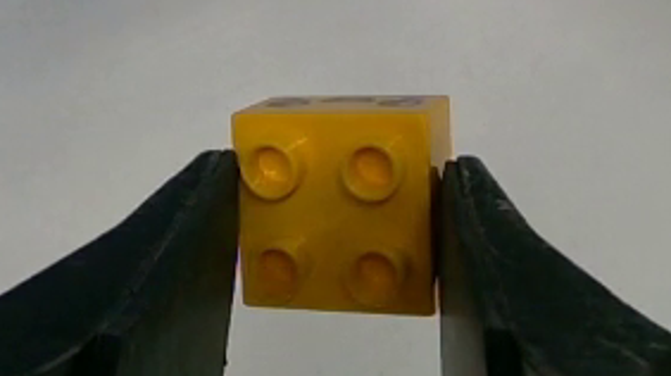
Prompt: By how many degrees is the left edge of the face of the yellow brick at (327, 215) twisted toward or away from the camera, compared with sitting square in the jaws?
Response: 8° away.

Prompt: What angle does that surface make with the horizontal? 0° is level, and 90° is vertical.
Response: 34°.

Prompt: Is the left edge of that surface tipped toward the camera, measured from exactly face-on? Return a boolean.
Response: False

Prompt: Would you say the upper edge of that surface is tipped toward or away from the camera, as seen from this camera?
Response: Toward.

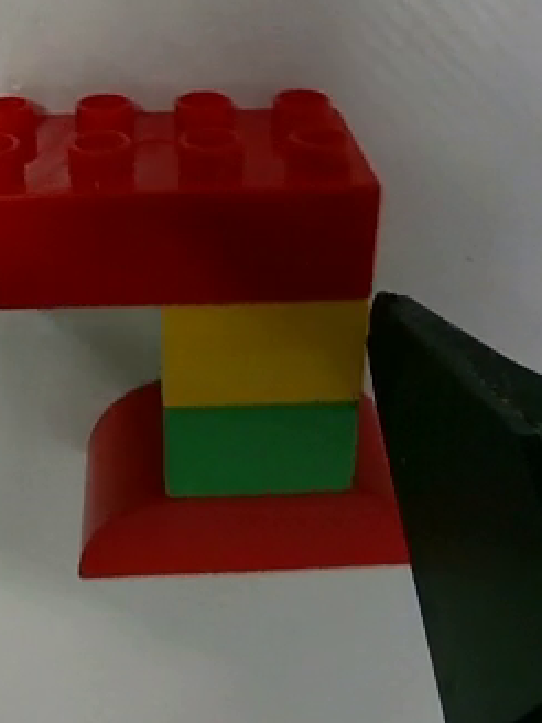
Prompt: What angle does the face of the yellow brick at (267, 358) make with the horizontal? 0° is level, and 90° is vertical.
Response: 6°.

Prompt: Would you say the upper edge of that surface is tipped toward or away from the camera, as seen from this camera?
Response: Toward.

